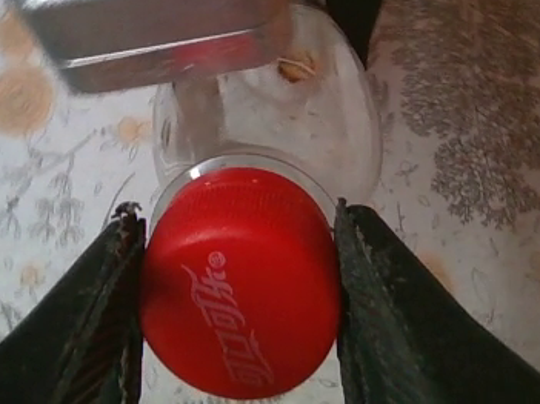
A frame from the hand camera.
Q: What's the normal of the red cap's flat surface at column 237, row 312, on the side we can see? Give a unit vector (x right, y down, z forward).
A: (-0.02, 0.48, -0.88)
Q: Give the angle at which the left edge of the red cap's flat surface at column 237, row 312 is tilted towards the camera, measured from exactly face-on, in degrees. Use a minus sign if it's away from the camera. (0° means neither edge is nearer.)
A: -5
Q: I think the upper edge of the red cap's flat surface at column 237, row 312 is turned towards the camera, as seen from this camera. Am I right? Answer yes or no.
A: Yes
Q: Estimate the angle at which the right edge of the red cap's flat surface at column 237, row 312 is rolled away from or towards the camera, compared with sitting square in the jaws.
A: Towards the camera by 4°
